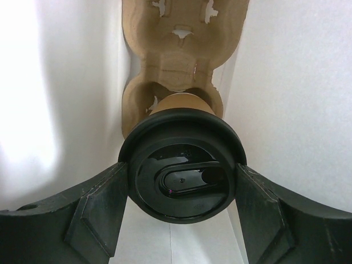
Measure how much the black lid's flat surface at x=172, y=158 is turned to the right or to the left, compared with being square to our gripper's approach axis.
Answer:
2° to the left
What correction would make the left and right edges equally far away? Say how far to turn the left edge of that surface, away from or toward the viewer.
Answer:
Turn it 4° toward the viewer
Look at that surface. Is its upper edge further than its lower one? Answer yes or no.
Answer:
No
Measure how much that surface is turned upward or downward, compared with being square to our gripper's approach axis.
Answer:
29° upward
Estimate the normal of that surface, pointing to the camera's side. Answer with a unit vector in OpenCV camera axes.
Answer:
(-0.05, 0.38, -0.92)
